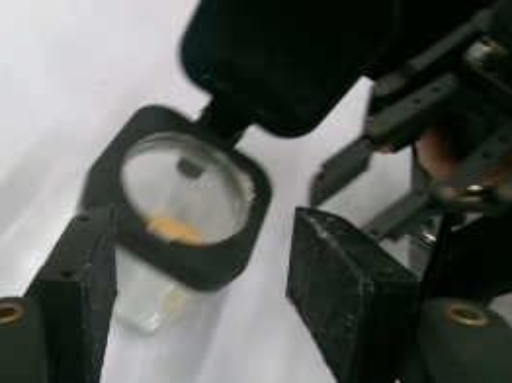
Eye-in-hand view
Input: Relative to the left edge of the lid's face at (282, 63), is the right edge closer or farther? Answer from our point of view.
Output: Closer
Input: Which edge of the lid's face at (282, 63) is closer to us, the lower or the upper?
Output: The upper edge
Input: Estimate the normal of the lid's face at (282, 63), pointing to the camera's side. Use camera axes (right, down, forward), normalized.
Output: x=-0.22, y=0.55, z=-0.81
